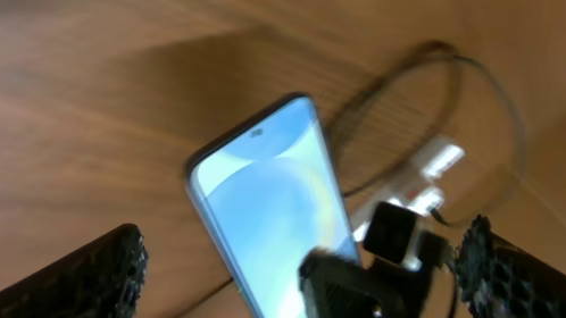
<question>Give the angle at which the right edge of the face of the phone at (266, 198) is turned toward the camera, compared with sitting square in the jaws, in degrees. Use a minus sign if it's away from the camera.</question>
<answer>-39</answer>
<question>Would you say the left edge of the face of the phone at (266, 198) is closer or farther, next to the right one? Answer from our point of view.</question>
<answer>Closer.</answer>
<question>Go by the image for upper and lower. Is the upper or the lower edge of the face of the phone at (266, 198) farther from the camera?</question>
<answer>Lower.</answer>
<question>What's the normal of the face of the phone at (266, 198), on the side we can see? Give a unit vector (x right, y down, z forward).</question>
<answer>x=0.57, y=0.26, z=-0.78</answer>
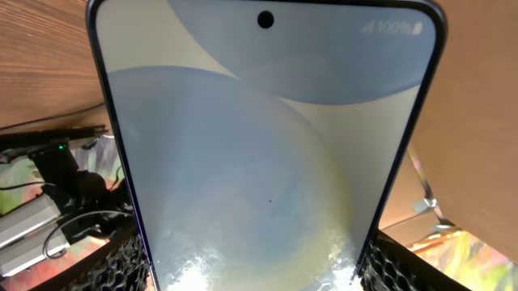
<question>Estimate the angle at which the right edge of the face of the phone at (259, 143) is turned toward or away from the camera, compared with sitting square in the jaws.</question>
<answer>1° toward.</answer>
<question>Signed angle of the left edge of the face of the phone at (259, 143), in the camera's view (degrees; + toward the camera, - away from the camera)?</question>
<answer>-2</answer>
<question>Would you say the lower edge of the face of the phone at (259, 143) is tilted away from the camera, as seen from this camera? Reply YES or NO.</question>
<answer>YES</answer>
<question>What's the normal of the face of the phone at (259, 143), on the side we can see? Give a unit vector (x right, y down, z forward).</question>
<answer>x=-0.03, y=0.43, z=-0.90</answer>
